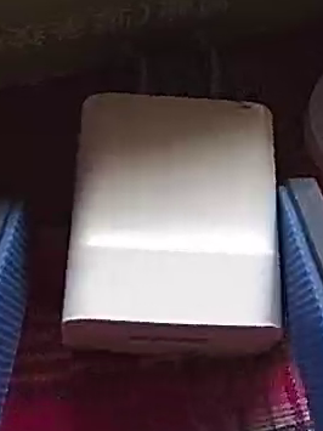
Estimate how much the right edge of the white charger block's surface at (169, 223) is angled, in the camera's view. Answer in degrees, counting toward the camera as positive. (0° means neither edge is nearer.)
-5
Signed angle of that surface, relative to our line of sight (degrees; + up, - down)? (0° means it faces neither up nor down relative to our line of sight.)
25
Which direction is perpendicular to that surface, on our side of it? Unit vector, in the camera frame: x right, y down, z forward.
x=0.07, y=-0.43, z=-0.90
